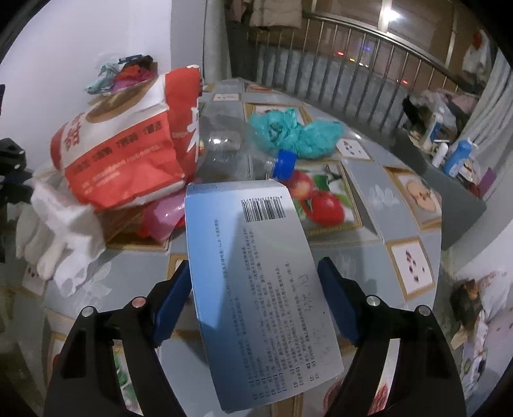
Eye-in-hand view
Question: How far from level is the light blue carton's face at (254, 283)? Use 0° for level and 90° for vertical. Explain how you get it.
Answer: Normal (right, down, forward): x=0.25, y=-0.42, z=-0.87
Up: x=0.10, y=-0.65, z=-0.76
Result: 17°

